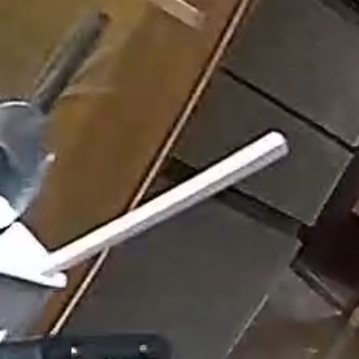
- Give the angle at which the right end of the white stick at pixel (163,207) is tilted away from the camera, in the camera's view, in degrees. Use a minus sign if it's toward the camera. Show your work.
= Ends: right (286,139); left (38,271)
Axis, left to right (right, down, forward): (0.89, -0.46, -0.08)
Result: -6
